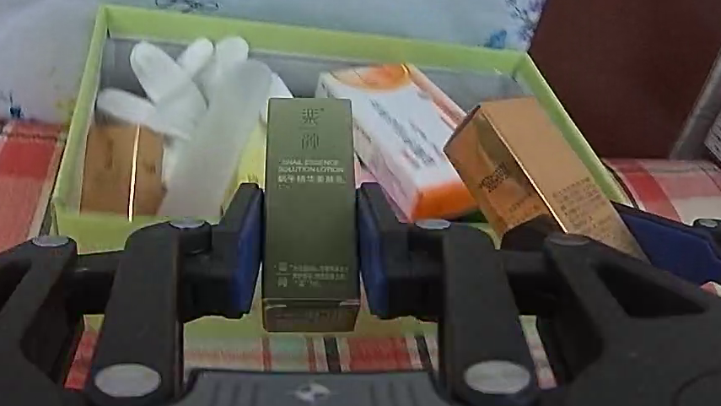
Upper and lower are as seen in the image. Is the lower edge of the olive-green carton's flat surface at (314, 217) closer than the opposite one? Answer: yes
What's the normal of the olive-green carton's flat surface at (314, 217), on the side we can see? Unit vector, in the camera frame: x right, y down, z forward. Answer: (0.04, -0.52, -0.85)
